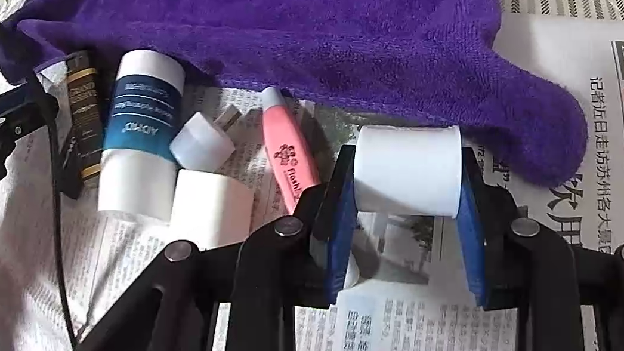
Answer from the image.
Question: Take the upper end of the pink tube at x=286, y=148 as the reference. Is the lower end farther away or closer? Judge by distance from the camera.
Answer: closer

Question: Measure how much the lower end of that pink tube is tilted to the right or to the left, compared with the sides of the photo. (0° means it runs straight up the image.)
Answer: right by 17°

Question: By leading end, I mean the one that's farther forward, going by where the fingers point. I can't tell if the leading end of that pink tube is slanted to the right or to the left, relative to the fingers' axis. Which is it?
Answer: left

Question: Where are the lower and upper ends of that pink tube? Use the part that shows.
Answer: x=306, y=208 and x=269, y=87

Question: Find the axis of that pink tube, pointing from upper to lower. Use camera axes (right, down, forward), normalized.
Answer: (0.30, 0.88, -0.36)

